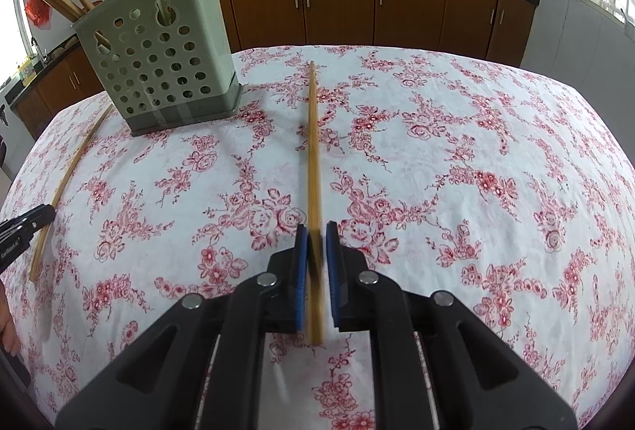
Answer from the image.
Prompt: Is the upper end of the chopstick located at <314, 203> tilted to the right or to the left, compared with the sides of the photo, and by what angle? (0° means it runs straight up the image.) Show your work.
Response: Ends: upper <312, 61>; lower <316, 344>
Result: left by 1°

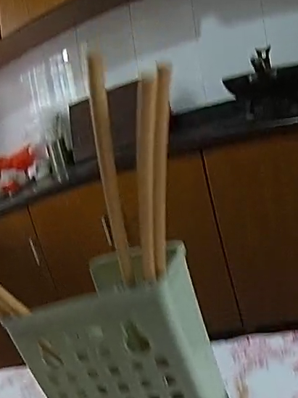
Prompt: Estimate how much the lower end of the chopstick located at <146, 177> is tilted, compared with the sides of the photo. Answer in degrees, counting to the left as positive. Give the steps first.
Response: Ends: lower <150, 281>; upper <150, 73>
Result: 0

